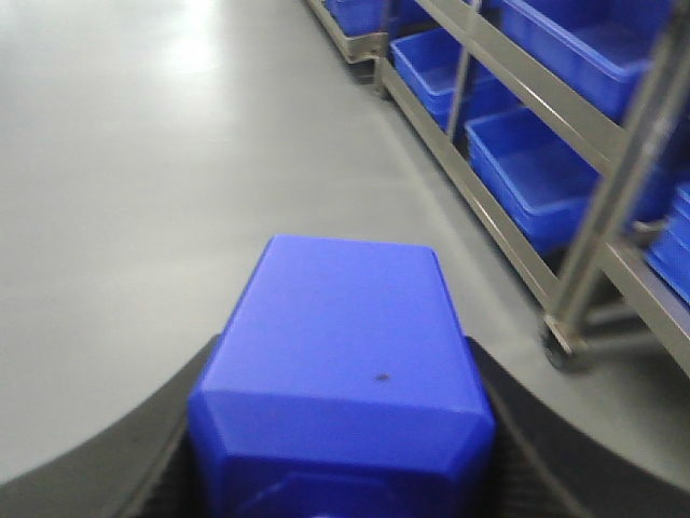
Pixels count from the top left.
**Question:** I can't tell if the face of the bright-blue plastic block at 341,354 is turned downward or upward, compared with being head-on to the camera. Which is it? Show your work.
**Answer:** Normal (right, down, forward): (0.05, -0.88, -0.47)
Result: Up

